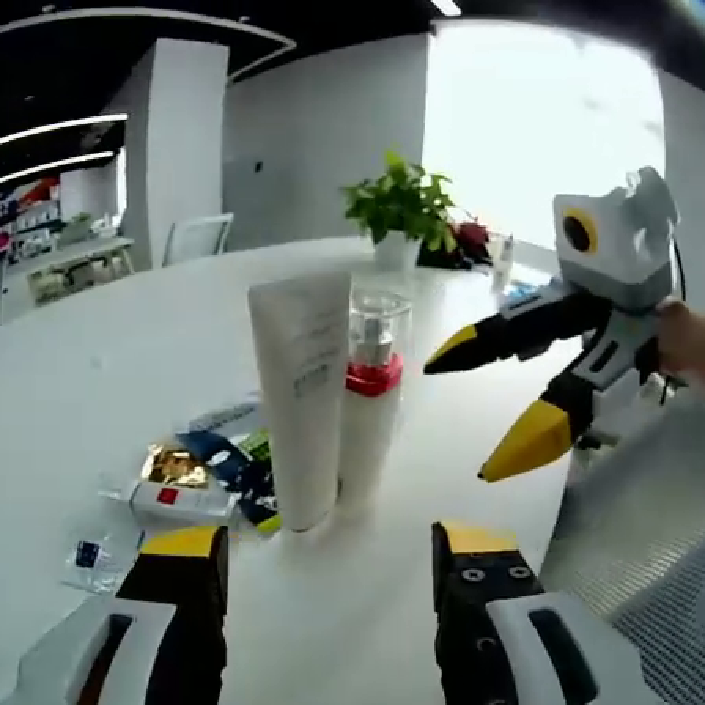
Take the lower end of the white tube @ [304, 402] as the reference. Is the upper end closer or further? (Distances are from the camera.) closer
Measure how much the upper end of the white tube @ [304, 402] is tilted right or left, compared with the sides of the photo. 3 degrees left
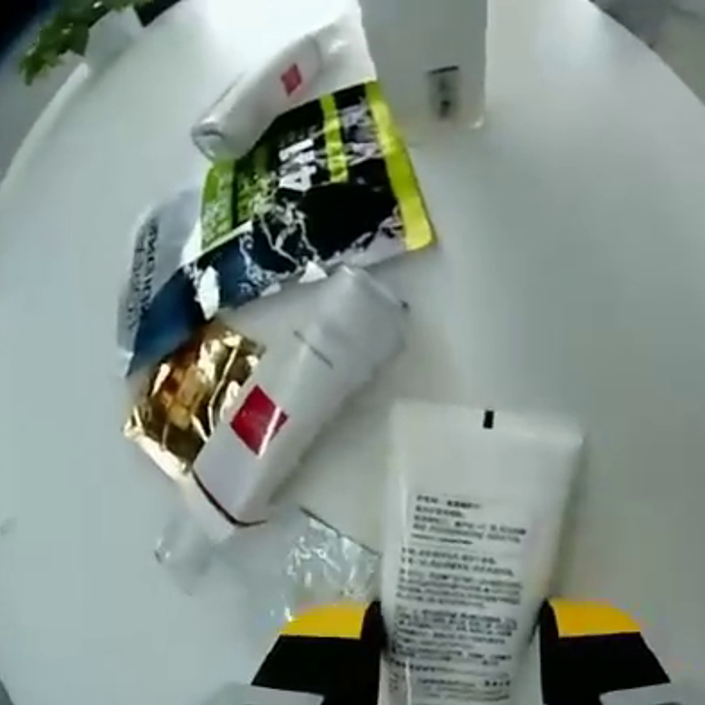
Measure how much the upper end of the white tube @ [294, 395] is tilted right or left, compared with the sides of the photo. 38 degrees right
